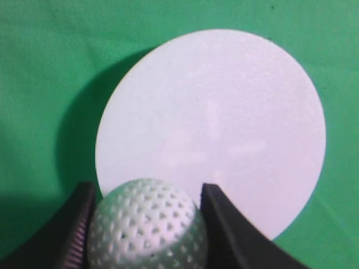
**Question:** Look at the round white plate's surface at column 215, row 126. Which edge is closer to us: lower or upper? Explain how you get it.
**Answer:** Normal (right, down, forward): x=0.21, y=0.21, z=-0.96
Result: upper

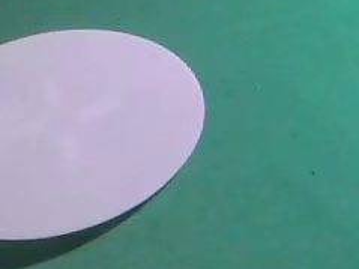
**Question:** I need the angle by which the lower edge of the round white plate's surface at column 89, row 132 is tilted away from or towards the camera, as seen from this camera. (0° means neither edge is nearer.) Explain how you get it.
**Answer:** Normal (right, down, forward): x=-0.13, y=-0.63, z=-0.77
Result: 40 degrees towards

